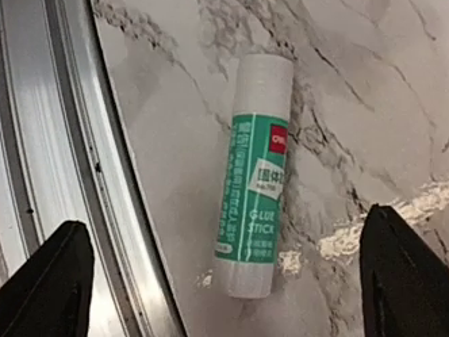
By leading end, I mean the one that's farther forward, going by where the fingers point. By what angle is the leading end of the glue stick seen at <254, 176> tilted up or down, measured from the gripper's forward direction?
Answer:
up by 39 degrees
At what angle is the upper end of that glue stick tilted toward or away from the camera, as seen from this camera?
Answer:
away by 6 degrees
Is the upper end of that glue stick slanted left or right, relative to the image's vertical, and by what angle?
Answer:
right by 6 degrees
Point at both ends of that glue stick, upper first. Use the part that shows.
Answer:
<266, 54> and <239, 298>
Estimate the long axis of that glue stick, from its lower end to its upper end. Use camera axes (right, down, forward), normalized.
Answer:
(0.12, -0.99, 0.11)
